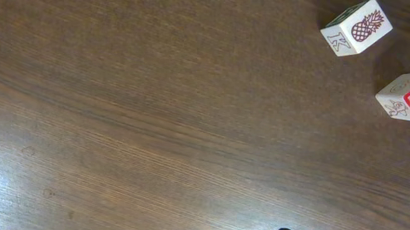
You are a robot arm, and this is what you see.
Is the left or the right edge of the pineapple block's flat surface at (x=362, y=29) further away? right
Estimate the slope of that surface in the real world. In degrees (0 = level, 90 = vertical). 1 deg
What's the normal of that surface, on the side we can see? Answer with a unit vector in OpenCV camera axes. (0.14, 0.13, -0.98)
